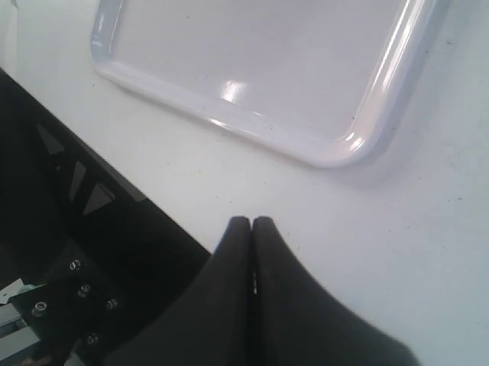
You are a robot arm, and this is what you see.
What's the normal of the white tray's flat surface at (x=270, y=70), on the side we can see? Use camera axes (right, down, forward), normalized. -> x=-0.44, y=0.00, z=-0.90
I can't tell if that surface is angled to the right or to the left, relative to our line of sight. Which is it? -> Left
